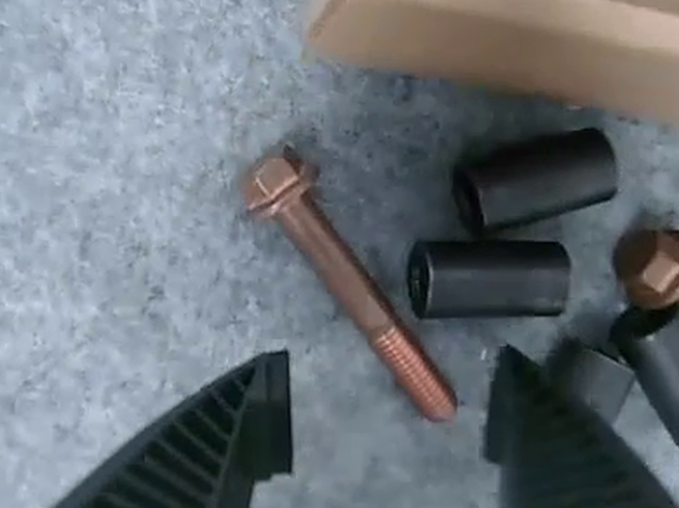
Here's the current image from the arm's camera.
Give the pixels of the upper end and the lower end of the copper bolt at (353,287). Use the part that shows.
(259,160) and (450,418)
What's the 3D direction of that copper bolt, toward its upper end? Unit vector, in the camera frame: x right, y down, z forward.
(-0.57, -0.78, -0.26)
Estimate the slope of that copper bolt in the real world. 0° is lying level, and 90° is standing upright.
5°
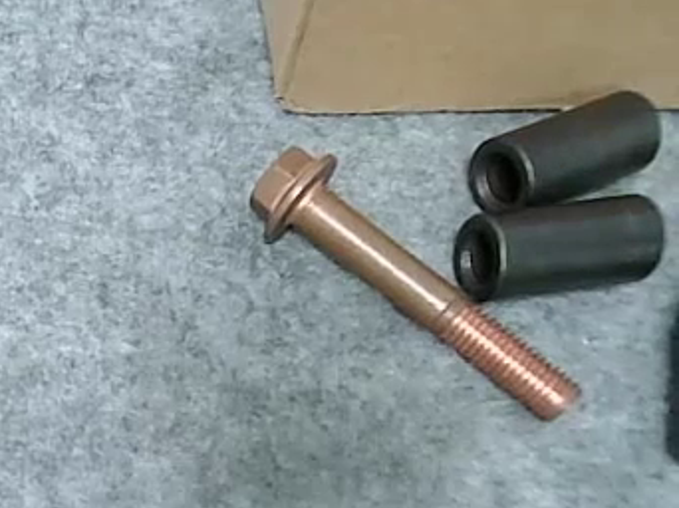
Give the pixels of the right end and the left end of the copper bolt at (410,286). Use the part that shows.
(566,409) and (265,171)
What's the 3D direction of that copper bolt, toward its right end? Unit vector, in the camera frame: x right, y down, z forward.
(0.76, 0.64, -0.14)
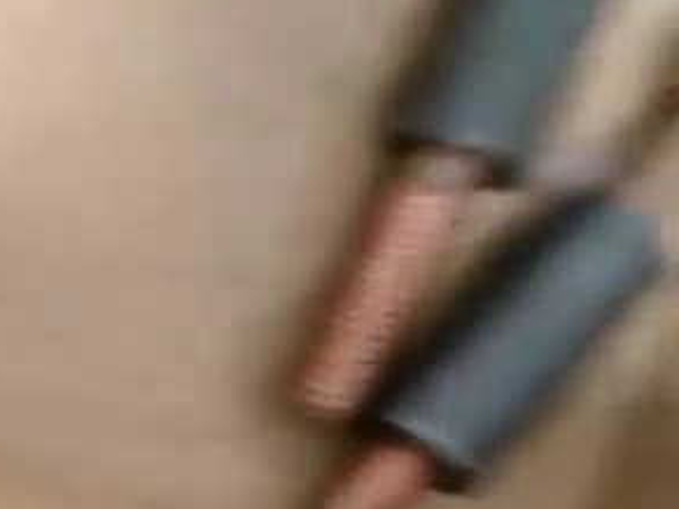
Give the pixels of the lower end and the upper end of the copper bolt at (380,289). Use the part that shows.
(317,418) and (450,147)
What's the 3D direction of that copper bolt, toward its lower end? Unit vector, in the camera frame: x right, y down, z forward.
(-0.39, 0.92, -0.10)
